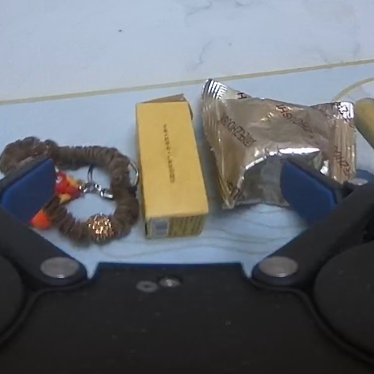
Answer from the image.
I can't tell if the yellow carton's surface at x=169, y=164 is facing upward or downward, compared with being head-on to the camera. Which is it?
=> Up
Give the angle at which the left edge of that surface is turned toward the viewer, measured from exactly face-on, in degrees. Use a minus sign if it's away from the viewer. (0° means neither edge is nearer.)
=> 4
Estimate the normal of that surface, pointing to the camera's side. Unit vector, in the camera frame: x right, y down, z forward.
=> (0.10, -0.43, -0.90)
